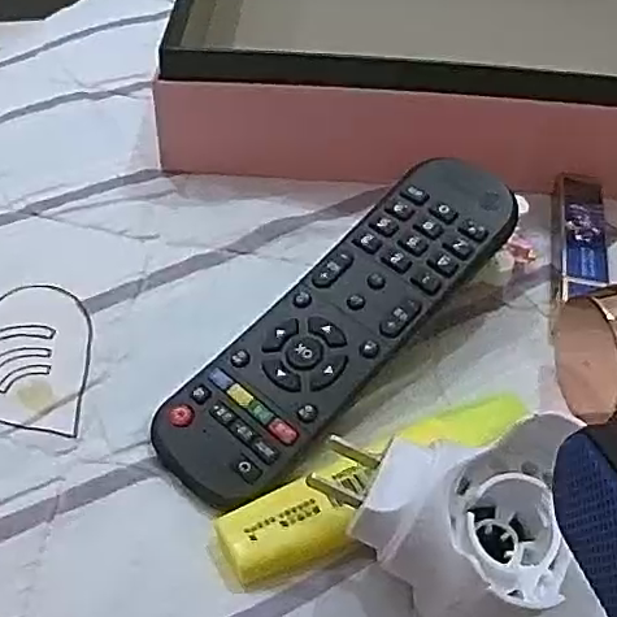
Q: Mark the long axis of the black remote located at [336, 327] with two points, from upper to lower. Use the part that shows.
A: [484, 165] and [181, 483]
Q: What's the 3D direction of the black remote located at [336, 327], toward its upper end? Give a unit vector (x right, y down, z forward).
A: [0.66, -0.67, 0.35]
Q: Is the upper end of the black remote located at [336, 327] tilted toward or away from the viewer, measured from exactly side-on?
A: away
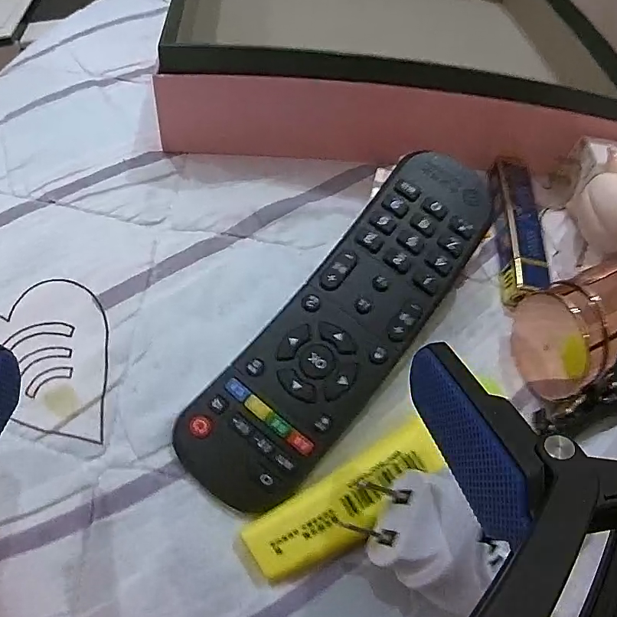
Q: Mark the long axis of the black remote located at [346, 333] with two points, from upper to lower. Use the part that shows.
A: [462, 157] and [209, 495]
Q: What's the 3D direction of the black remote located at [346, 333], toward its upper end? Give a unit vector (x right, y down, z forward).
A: [0.60, -0.76, 0.25]
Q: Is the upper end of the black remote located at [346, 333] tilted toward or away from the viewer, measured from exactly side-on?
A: away
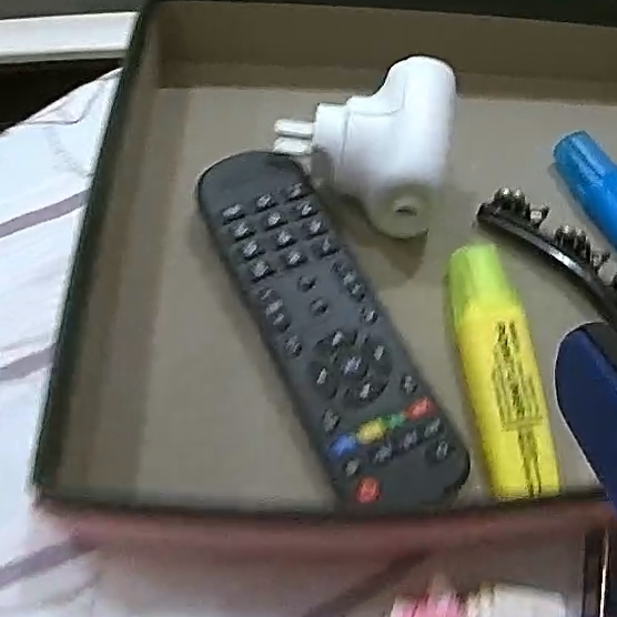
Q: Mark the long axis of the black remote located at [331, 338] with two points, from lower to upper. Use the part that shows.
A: [424, 522] and [238, 151]
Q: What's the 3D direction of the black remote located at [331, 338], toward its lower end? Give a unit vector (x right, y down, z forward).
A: [0.41, 0.83, -0.37]
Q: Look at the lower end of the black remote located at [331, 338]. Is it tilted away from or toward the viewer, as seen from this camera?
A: toward
